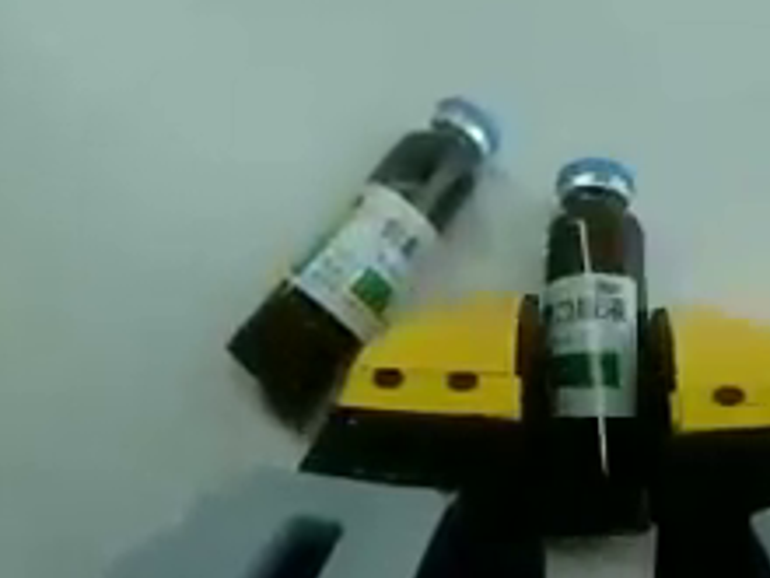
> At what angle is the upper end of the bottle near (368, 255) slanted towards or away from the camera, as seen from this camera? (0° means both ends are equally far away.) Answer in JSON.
{"direction": "away", "degrees": 13}
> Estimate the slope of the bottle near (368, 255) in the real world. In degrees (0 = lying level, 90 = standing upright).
1°
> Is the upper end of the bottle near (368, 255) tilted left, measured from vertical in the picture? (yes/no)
no
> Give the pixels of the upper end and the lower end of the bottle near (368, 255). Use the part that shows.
(480, 108) and (259, 399)
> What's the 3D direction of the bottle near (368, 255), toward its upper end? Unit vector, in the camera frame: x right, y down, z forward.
[0.58, -0.79, 0.19]
